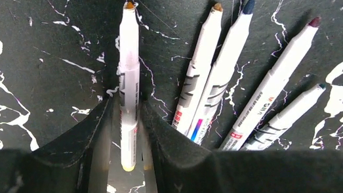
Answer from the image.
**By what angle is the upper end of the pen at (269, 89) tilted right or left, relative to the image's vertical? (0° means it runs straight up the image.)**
34 deg right.

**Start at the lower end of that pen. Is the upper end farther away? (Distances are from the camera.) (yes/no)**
No.

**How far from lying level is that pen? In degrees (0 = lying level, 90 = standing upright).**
2 deg.

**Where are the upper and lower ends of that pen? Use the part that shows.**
(318, 17) and (225, 153)

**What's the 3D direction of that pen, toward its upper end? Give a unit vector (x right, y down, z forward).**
x=0.24, y=-0.69, z=-0.68

